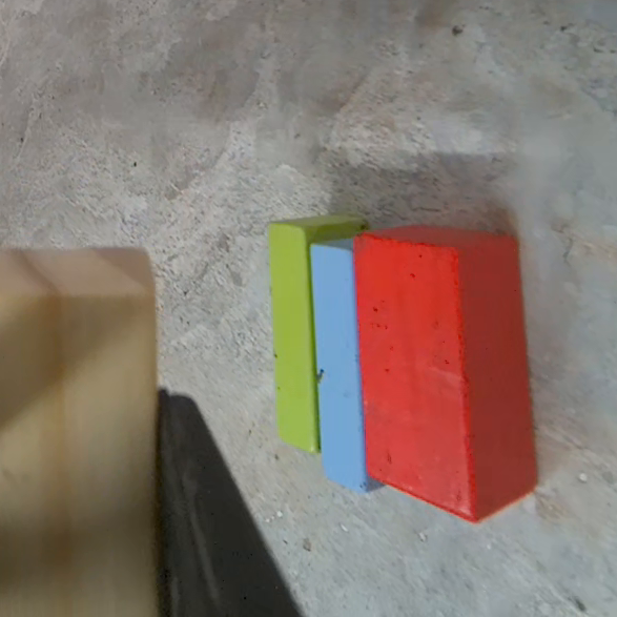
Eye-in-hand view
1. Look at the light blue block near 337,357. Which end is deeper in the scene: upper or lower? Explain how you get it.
Ends: upper 331,239; lower 344,488
Axis, lower to upper (right, down, forward): x=0.00, y=-0.98, z=-0.21
Result: lower
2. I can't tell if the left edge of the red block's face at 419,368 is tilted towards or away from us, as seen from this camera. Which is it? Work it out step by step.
Normal (right, down, forward): x=-0.65, y=0.16, z=-0.74
Result: away
